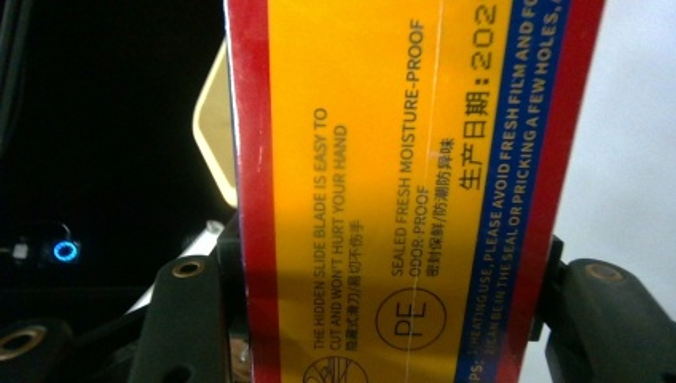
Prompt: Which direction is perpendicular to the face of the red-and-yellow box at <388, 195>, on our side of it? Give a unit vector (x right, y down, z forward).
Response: x=0.00, y=0.30, z=-0.95

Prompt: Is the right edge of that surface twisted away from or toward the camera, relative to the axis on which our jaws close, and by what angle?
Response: 1 deg toward.

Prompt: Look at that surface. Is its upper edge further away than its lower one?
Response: No.

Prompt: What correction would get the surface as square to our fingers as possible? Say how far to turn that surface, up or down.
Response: 0 deg.

